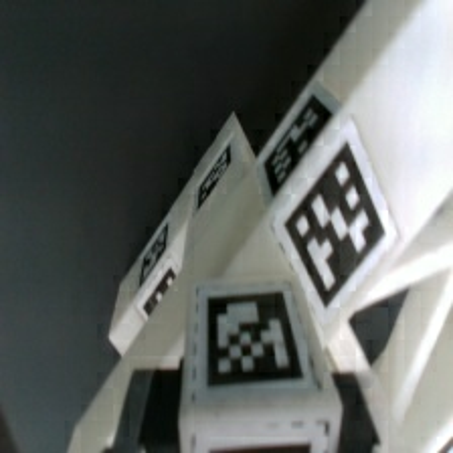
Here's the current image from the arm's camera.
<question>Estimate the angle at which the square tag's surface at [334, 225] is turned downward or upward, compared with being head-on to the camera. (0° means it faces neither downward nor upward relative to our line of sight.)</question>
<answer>24° down</answer>
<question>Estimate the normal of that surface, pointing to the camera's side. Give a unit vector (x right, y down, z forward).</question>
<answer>x=0.01, y=0.38, z=-0.92</answer>
